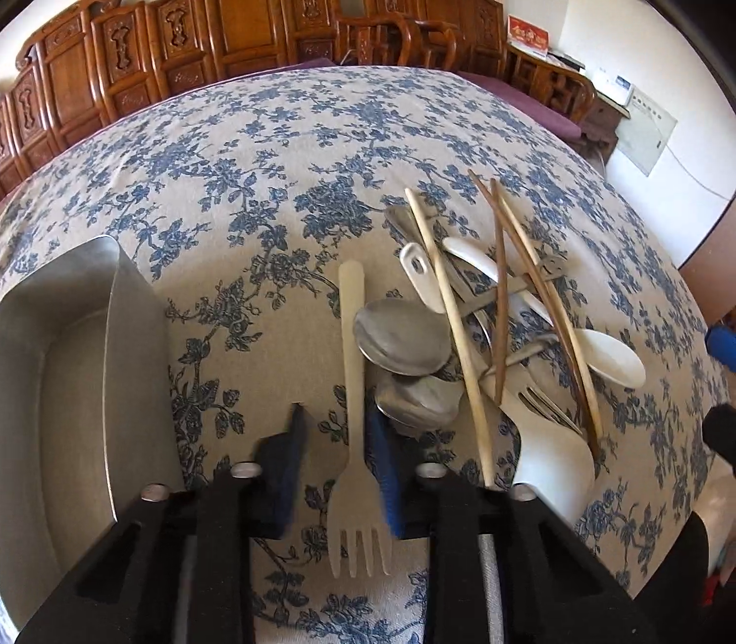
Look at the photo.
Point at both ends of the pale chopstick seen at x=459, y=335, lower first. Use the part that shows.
x=490, y=487 and x=408, y=188
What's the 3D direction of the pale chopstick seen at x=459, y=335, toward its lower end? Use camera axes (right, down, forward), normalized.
[0.13, 0.87, -0.47]
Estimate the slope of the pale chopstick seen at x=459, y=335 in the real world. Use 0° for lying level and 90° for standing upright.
1 degree
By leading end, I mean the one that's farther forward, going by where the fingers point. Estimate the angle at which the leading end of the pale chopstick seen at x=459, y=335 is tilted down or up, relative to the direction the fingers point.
up by 49 degrees
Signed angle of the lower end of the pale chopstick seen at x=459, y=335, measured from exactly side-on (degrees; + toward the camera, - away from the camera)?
29
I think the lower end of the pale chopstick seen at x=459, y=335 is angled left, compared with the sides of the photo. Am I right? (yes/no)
no
